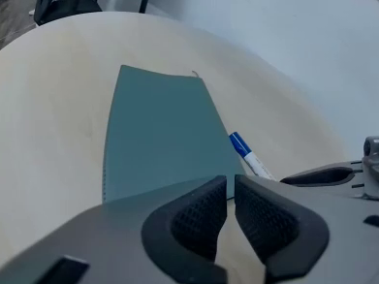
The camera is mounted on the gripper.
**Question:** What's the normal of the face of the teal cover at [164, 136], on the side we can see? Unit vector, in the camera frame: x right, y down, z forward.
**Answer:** (0.25, -0.54, -0.80)

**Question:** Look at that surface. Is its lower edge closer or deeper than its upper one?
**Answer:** Closer.

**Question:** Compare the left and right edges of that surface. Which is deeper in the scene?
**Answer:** Right.

